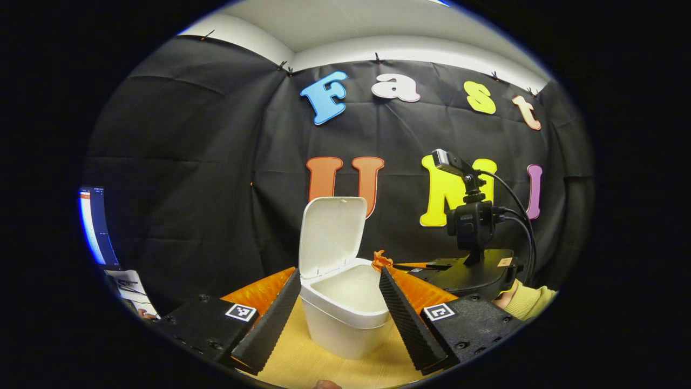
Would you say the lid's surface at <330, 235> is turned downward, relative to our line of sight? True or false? true
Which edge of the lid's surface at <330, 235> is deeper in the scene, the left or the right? the right edge
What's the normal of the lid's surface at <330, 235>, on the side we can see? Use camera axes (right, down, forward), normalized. x=0.78, y=0.16, z=-0.60
